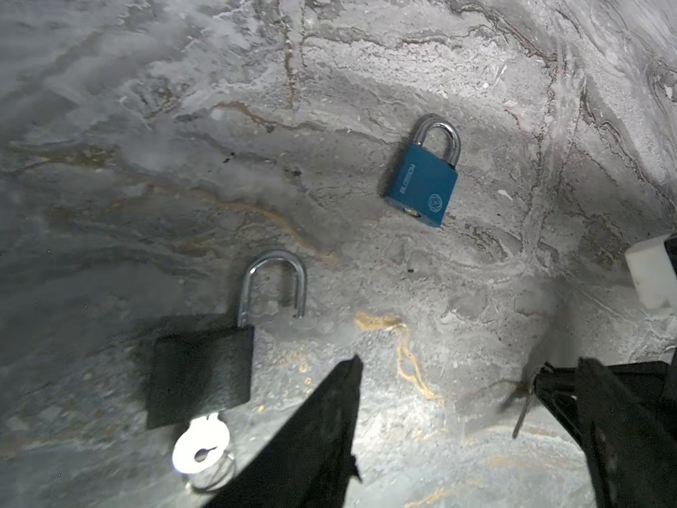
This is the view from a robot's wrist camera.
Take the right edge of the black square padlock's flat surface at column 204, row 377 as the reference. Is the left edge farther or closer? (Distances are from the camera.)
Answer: Closer
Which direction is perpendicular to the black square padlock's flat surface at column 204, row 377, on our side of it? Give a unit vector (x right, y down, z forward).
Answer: [0.41, 0.03, -0.91]
